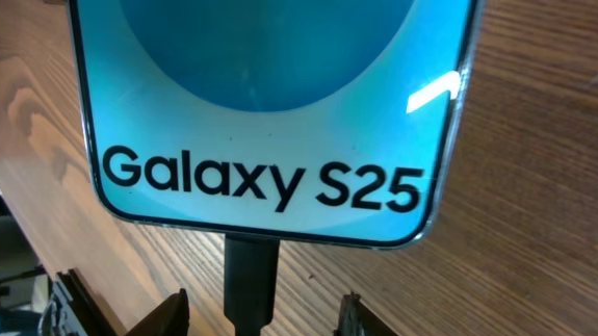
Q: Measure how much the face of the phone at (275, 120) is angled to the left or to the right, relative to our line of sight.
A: 7 degrees left.
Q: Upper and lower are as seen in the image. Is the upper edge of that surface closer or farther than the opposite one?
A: Closer.
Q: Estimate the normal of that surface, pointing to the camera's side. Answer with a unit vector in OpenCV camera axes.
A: [-0.05, 0.28, -0.96]
